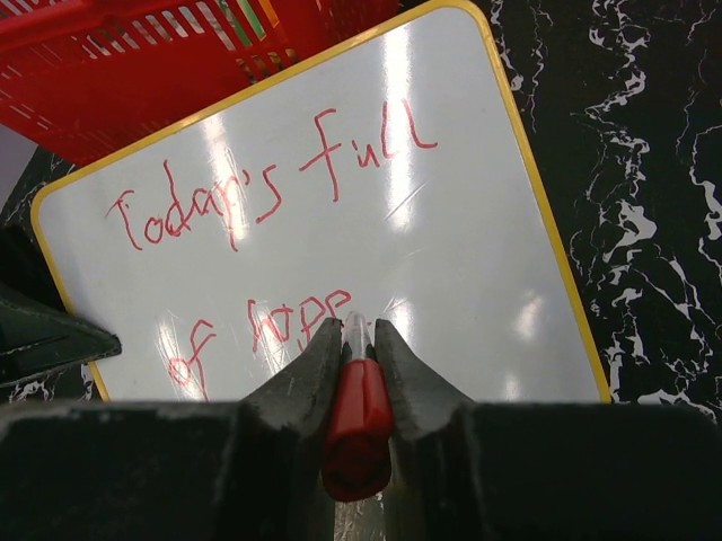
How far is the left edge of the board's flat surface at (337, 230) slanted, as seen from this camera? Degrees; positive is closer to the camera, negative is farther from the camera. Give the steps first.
Normal (right, down, forward): (-0.18, 0.14, -0.97)
Result: -13
